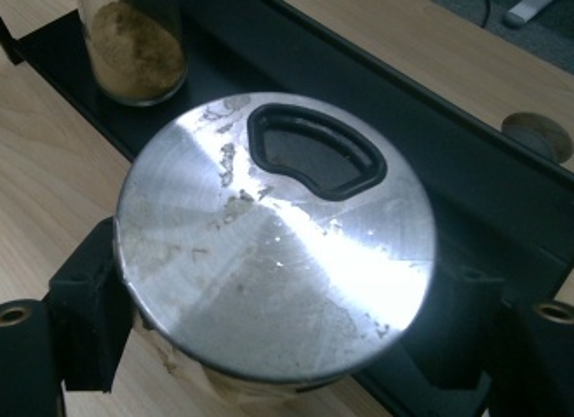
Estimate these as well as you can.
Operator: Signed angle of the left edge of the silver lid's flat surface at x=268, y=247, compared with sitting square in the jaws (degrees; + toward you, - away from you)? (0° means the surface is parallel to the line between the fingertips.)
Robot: 1
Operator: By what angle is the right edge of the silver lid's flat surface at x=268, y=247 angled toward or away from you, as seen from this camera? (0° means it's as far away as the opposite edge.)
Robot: 9 degrees away
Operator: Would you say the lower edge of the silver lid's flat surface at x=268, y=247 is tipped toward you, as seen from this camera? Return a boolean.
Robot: true
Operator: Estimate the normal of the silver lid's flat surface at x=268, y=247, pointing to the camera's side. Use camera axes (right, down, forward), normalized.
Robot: (0.19, -0.44, -0.87)
